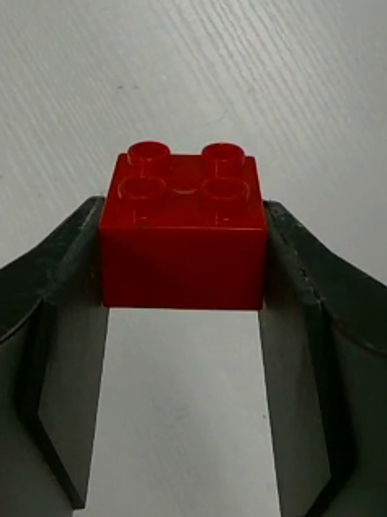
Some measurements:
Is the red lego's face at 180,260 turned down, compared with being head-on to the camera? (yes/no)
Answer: yes
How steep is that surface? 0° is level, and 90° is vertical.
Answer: 32°
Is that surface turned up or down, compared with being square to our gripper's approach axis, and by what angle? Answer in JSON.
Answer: {"direction": "up", "degrees": 28}
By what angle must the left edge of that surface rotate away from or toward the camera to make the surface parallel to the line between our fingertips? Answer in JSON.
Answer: {"turn": "toward", "degrees": 2}
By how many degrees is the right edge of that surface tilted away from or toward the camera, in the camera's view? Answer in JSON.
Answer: {"direction": "toward", "degrees": 4}
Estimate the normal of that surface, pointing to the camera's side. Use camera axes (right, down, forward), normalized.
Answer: (-0.04, 0.55, -0.84)
